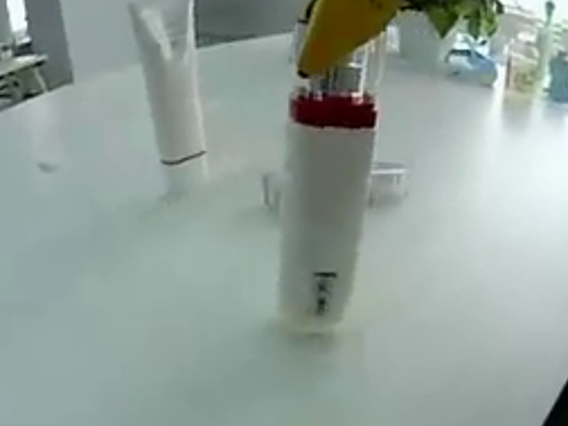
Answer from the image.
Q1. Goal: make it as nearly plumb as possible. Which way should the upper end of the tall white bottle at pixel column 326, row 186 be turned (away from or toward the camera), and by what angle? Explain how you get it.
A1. Ends: upper column 340, row 44; lower column 310, row 330
Axis, lower to upper (right, down, forward): x=0.06, y=-0.91, z=-0.42
Up: x=-0.03, y=-0.88, z=-0.47
Result: turn it 4° toward the camera

